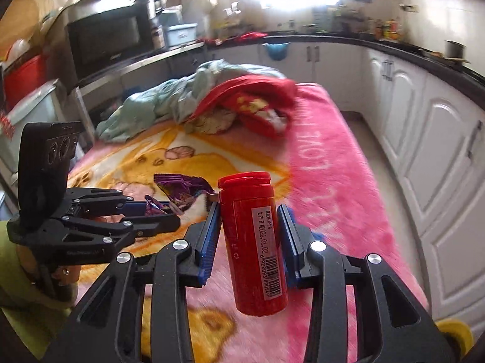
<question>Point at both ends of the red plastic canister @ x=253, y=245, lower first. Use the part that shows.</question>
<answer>x=265, y=316 and x=241, y=173</answer>
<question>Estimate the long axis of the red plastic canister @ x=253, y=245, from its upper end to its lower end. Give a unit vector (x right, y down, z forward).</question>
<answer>x=0.15, y=0.99, z=-0.02</answer>
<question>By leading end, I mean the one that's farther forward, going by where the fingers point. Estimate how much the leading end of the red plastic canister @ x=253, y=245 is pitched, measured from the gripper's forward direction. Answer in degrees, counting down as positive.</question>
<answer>-68</answer>
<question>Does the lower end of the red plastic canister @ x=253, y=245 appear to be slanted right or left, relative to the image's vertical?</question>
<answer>Right.</answer>
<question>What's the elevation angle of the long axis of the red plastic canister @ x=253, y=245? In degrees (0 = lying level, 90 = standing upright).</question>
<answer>44 degrees.</answer>
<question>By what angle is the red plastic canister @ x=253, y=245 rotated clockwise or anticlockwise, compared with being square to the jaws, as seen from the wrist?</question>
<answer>Anticlockwise by 10 degrees.</answer>
